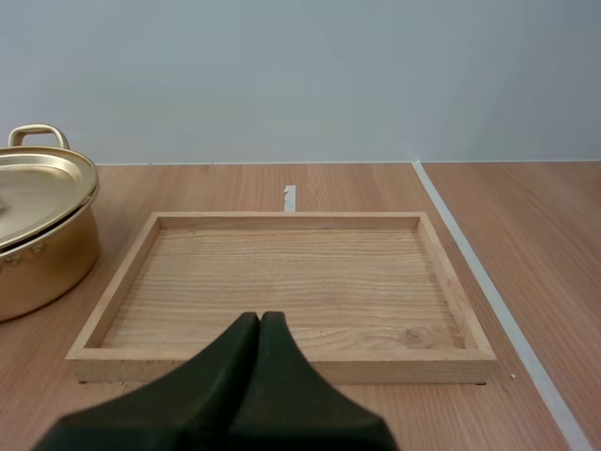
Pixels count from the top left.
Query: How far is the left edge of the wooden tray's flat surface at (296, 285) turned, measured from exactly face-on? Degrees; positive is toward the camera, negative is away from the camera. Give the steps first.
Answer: Normal (right, down, forward): x=-0.01, y=-0.81, z=-0.59
Result: -1
